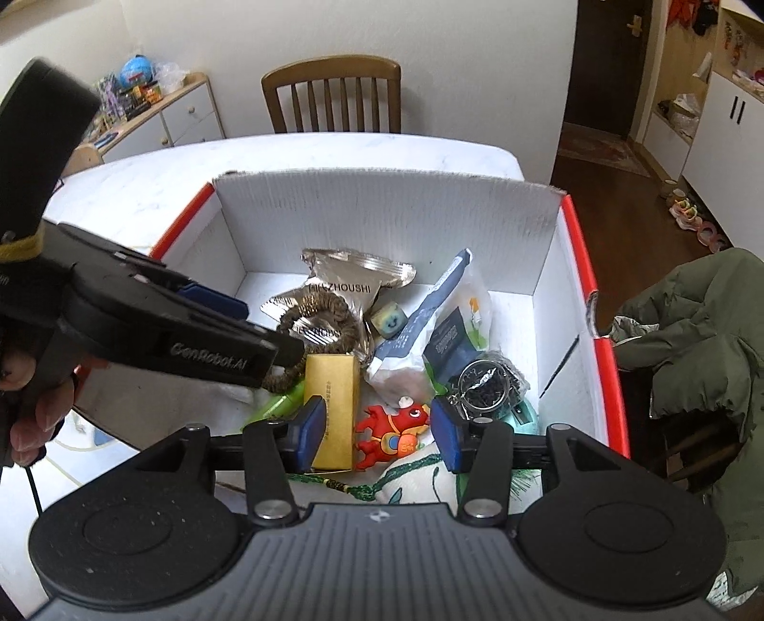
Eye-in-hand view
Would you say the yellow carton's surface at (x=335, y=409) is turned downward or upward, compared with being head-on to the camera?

up

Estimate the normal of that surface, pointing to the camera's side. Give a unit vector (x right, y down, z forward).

(-0.05, -0.43, -0.90)

